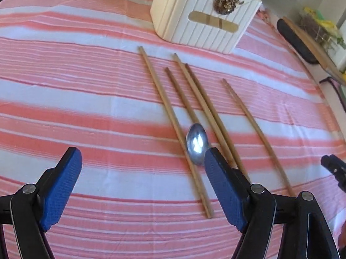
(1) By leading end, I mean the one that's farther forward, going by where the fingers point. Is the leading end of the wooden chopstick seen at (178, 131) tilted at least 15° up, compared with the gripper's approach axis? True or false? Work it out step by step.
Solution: Ends: upper (141, 45); lower (211, 217)
Axis, lower to upper (right, down, forward): x=-0.35, y=-0.86, z=0.36
Fingers: x=-0.16, y=-0.41, z=0.90
Result: True
